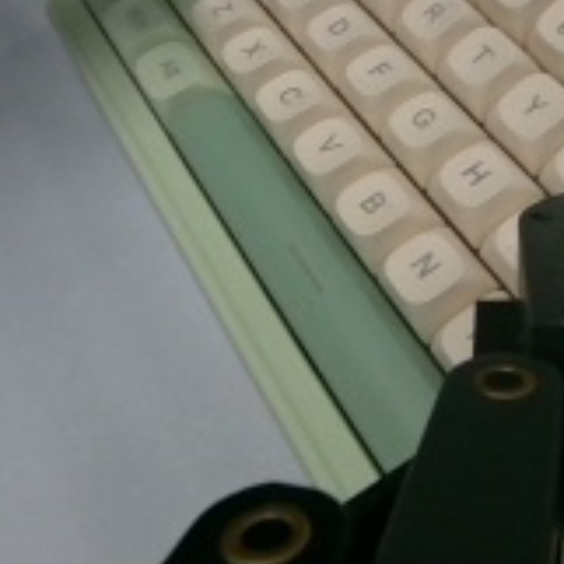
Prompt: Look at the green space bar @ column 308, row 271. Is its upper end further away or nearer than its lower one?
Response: Further away.

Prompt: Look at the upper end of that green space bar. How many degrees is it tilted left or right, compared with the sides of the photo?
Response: Left by 33°.

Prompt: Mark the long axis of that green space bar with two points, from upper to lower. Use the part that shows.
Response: column 190, row 90 and column 423, row 445

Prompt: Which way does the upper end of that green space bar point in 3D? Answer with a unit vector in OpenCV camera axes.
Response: (-0.42, -0.70, 0.58)

